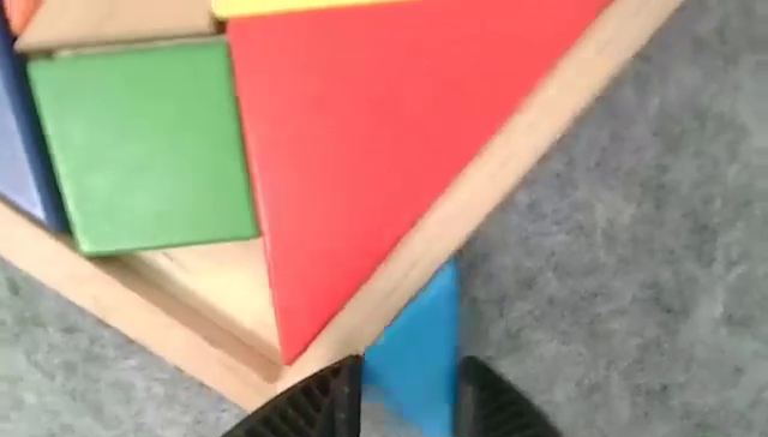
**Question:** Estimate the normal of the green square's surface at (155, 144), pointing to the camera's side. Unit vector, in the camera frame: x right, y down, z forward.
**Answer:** x=-0.01, y=0.19, z=-0.98

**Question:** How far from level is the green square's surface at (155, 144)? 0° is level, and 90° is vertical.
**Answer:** 2°.

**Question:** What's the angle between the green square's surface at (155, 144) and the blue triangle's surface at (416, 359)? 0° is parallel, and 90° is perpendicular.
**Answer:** 1°.

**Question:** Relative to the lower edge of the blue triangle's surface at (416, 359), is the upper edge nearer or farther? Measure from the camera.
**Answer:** Nearer.

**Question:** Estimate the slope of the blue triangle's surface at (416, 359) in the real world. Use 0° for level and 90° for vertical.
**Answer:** 3°.

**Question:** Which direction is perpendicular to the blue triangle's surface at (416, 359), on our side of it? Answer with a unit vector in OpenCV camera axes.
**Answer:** x=-0.01, y=0.21, z=-0.98

